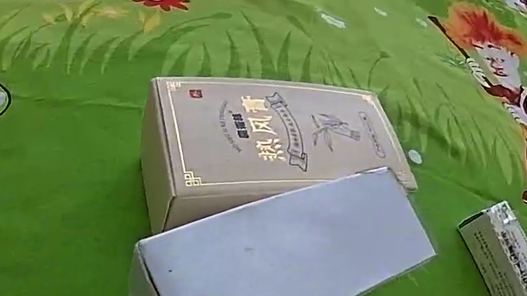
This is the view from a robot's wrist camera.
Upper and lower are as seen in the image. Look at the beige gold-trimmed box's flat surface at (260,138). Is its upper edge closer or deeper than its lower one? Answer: Deeper
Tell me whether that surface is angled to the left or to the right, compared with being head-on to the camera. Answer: To the right
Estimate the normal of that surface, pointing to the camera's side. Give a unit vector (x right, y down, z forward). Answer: [0.33, -0.59, -0.74]
